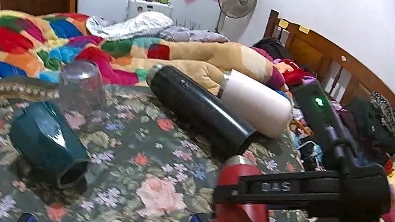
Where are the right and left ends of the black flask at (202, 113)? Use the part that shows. (252, 158) and (150, 72)
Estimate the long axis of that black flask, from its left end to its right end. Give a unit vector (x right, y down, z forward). [0.69, 0.57, -0.45]
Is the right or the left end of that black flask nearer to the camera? The right end.
